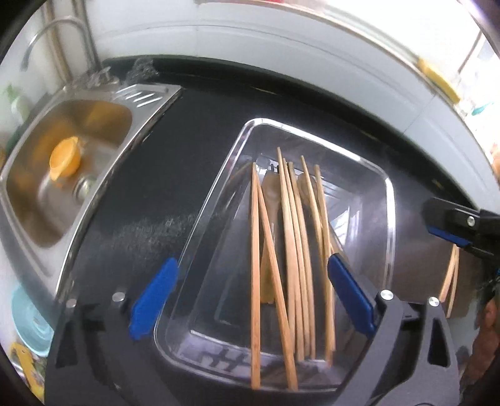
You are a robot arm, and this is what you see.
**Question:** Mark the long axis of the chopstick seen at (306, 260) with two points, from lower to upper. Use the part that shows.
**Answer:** (313, 359) and (290, 162)

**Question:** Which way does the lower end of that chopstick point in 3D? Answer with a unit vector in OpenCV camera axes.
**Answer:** (0.08, 0.93, -0.36)

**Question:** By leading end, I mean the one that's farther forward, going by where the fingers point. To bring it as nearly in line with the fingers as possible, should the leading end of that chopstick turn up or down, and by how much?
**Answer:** turn it 54° down

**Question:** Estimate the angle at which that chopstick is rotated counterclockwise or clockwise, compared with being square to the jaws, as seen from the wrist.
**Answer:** 5° counterclockwise

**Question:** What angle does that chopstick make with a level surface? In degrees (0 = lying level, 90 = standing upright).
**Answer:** 2°

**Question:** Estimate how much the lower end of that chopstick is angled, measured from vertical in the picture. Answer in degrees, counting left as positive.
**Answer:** -7

